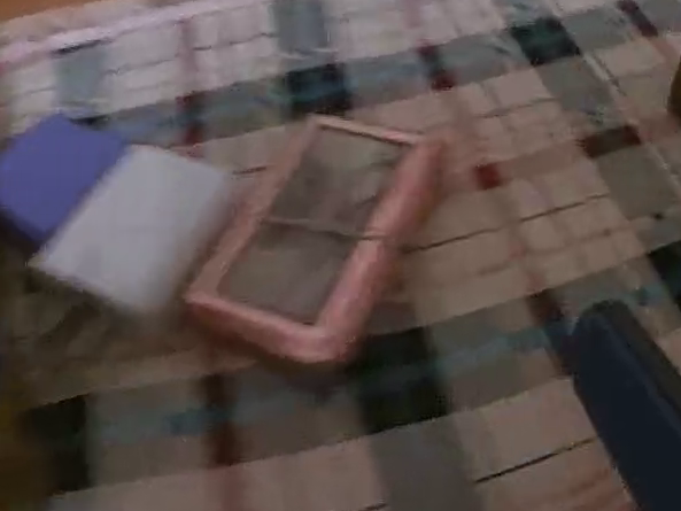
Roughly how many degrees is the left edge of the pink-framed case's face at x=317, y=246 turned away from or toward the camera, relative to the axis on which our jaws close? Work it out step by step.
Normal (right, down, forward): (-0.11, -0.59, -0.80)
Line between the fingertips: (1.00, 0.00, 0.09)
Result: Away by 10 degrees.
